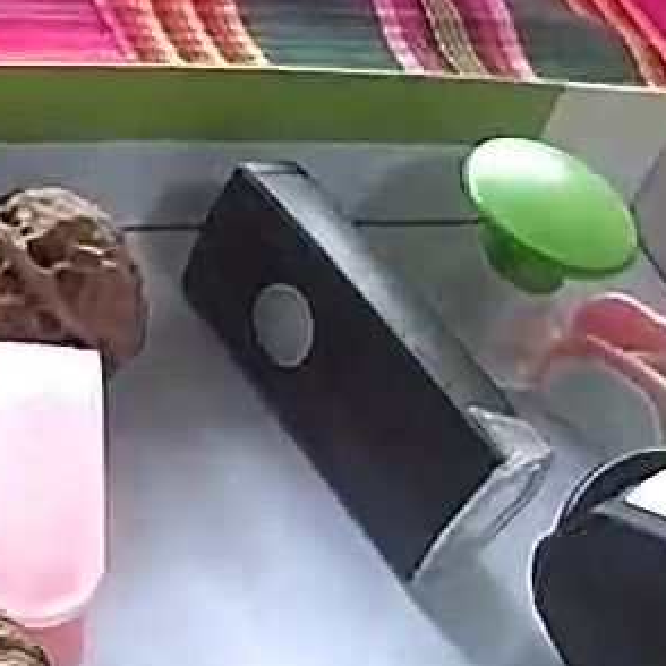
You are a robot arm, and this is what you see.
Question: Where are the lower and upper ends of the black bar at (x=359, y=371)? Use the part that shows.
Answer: (x=500, y=560) and (x=212, y=187)

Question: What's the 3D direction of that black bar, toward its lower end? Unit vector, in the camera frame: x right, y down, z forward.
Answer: [0.57, 0.72, -0.39]

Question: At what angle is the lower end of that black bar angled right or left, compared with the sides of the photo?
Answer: Right by 38°.

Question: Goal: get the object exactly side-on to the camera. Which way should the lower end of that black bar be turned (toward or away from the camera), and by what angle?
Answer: Turn it away from the camera by 22°.

